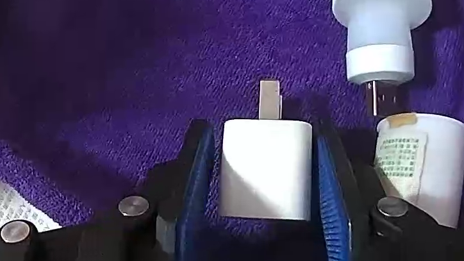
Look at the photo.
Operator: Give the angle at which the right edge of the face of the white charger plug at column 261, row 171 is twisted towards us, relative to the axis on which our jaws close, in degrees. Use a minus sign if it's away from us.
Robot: 6
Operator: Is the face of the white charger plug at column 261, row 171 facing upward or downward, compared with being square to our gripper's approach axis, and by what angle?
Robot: 40 deg upward
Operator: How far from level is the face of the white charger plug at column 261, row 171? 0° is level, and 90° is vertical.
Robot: 4 deg
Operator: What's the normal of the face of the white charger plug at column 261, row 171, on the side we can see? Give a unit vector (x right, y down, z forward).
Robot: [-0.17, -0.19, -0.97]
